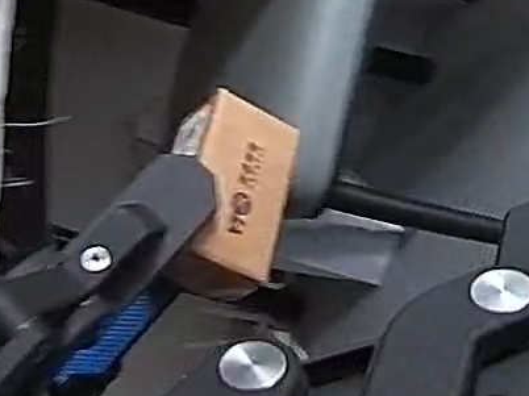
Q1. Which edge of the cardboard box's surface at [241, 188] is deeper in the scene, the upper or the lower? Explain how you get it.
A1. Normal (right, down, forward): x=0.60, y=-0.22, z=-0.77
Result: The upper edge

